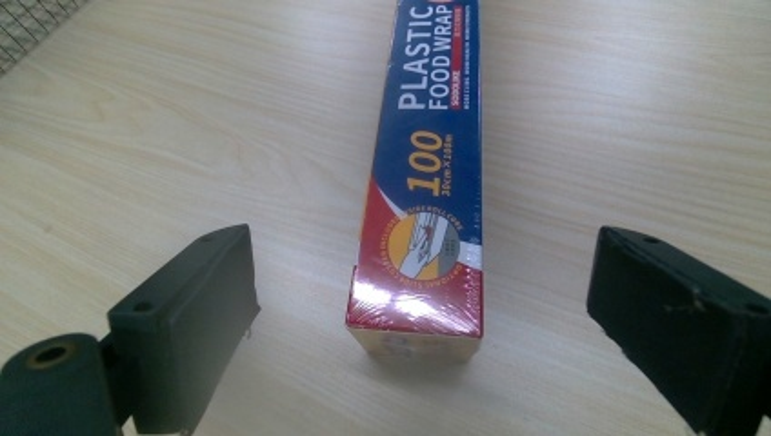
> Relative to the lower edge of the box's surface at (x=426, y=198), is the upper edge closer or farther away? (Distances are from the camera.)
Farther away
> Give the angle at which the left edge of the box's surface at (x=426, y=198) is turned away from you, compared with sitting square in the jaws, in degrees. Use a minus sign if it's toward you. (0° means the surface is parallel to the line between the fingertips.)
6
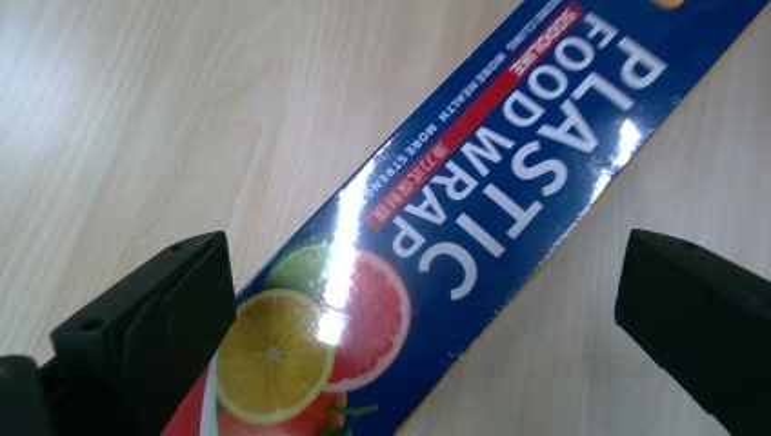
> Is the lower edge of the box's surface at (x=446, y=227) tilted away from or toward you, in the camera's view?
Toward
